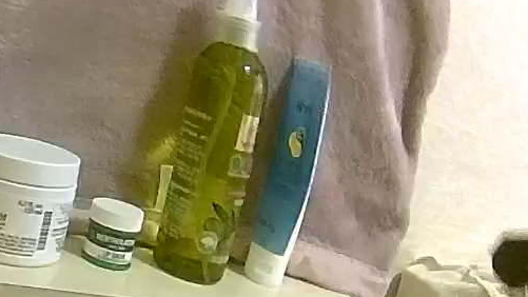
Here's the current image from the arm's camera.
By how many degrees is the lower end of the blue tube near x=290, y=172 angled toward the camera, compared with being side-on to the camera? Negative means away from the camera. -1
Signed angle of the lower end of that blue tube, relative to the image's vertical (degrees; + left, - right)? 13
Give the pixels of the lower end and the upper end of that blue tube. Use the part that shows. x=260, y=283 and x=312, y=61
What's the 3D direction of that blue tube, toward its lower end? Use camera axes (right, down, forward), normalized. [-0.26, 0.96, 0.01]
